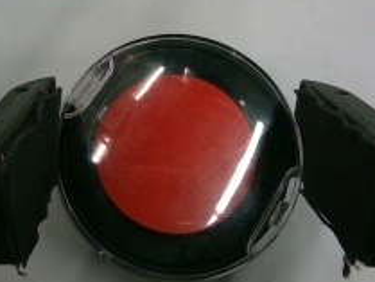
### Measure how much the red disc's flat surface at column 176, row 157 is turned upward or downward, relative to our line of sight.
Up by 11°.

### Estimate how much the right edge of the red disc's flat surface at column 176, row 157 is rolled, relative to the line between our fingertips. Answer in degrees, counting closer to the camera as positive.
0

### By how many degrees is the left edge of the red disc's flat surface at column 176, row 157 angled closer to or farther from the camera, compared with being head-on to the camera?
Closer by 5°.

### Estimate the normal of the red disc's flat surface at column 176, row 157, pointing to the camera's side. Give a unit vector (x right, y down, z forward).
x=0.11, y=-0.23, z=-0.97

